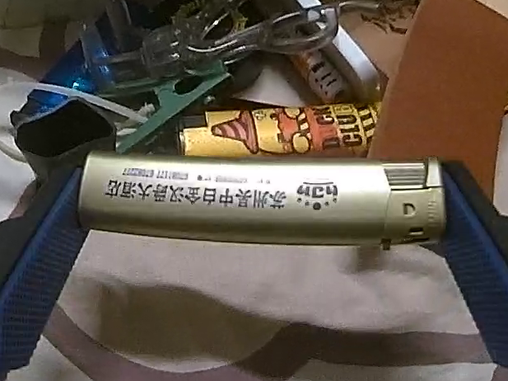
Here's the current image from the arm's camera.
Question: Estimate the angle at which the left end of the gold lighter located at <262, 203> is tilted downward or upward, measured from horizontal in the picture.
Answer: upward by 3°

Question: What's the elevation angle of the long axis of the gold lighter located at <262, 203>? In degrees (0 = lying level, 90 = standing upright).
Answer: 8°

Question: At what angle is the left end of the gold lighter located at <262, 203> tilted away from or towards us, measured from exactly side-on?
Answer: away from us by 2°

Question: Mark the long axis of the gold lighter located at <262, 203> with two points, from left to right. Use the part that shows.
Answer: <80, 185> and <445, 206>

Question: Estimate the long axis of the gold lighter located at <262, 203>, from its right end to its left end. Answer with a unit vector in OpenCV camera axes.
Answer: x=-1.00, y=-0.06, z=0.05

